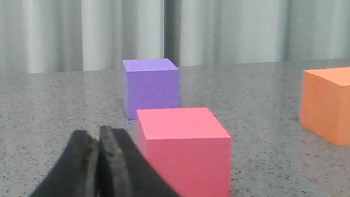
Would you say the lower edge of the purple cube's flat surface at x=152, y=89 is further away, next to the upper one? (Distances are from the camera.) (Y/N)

Y

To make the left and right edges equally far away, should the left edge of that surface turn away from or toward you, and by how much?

Turn it 11 degrees away from me

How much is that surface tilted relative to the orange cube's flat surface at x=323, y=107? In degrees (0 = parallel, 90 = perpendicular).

84 degrees

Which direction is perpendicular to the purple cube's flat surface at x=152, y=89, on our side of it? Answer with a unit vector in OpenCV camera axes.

x=0.23, y=0.33, z=-0.92

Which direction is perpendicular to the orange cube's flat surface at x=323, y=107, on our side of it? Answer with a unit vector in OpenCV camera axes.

x=-0.95, y=0.11, z=-0.30

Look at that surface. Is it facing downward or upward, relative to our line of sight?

Down

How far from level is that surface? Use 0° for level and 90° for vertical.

89 degrees

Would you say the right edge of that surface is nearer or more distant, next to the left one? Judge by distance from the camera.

Nearer

